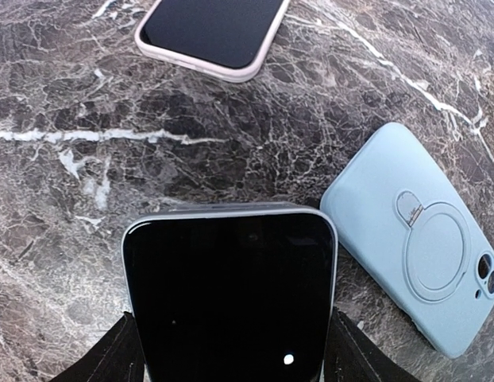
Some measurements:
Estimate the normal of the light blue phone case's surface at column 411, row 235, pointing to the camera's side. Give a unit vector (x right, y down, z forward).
x=0.07, y=-0.13, z=-0.99

